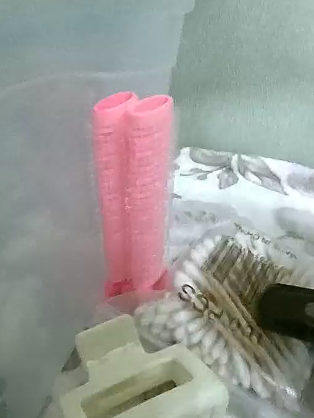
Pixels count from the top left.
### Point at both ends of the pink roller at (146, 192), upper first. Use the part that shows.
(151, 95) and (146, 290)

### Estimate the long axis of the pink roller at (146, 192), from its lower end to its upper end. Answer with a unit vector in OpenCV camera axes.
(0.01, -0.80, -0.60)

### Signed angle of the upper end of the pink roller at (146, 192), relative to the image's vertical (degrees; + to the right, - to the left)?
1

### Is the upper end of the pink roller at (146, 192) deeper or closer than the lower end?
Closer

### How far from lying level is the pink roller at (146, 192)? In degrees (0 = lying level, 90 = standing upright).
84 deg

